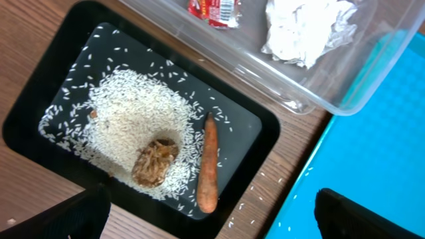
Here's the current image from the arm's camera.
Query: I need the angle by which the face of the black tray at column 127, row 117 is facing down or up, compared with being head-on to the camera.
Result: 4 deg down
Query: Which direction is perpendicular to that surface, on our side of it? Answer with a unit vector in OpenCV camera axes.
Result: (0.07, 0.08, -0.99)
